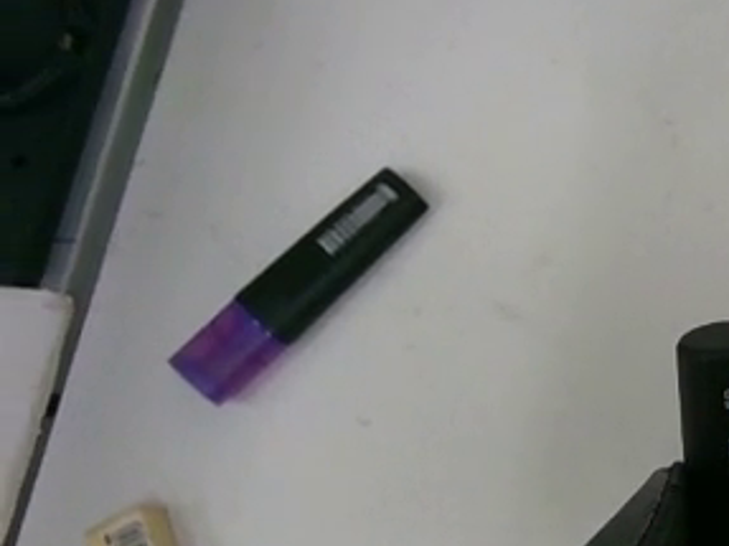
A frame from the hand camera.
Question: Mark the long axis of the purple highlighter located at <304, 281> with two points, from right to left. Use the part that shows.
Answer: <410, 186> and <191, 384>

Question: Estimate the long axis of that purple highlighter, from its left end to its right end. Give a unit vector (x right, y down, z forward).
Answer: x=0.71, y=-0.70, z=0.00

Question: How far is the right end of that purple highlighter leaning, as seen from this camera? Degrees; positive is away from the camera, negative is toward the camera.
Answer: -2

